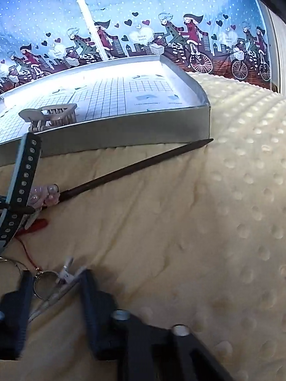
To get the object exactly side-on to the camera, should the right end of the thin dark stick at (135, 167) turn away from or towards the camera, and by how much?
turn it towards the camera by 12°
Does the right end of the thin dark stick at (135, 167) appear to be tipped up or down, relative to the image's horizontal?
up
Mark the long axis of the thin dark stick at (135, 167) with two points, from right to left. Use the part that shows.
(212, 139) and (58, 198)
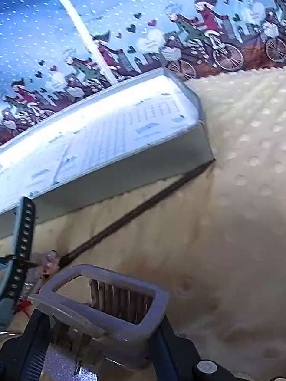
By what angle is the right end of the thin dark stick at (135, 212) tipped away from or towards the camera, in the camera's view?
0°
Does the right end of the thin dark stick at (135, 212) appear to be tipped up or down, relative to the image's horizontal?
up
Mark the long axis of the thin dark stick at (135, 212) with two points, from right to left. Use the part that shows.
(213, 160) and (58, 265)
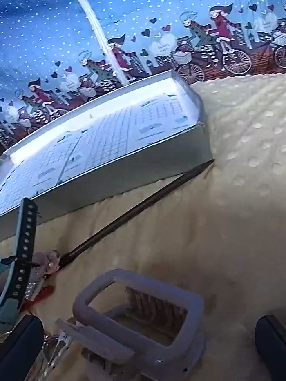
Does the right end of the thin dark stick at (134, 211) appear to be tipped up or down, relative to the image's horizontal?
up
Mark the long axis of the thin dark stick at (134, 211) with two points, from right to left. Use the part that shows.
(213, 160) and (57, 265)
